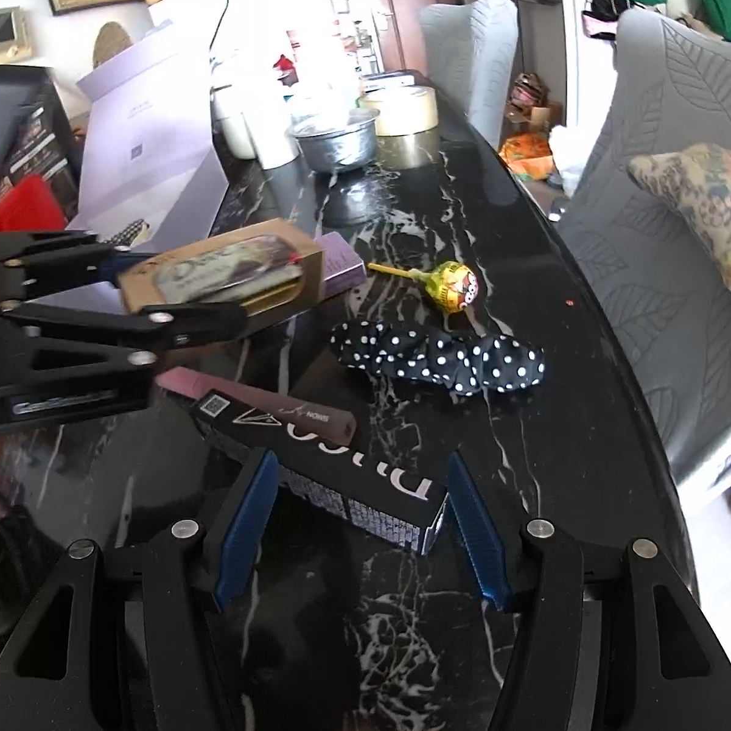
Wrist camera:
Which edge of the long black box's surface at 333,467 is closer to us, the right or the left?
the right edge

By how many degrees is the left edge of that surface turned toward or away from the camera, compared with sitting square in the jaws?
away from the camera by 9°

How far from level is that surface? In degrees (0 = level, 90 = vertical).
2°

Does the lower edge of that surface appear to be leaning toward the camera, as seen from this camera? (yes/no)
yes

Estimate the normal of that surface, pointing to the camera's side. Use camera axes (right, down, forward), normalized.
x=-0.15, y=-0.61, z=-0.78

